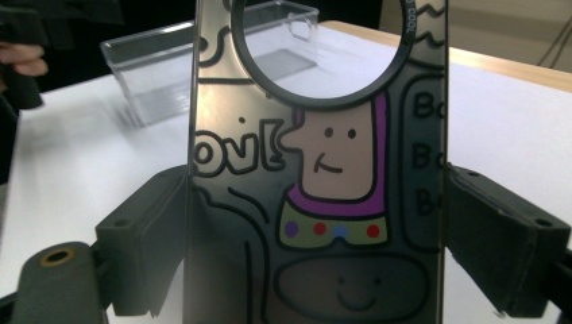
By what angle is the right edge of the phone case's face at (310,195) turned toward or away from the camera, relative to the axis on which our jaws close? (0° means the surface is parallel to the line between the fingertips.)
Toward by 3°
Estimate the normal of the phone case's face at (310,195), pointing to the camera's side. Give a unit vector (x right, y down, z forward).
[-0.04, -0.01, -1.00]
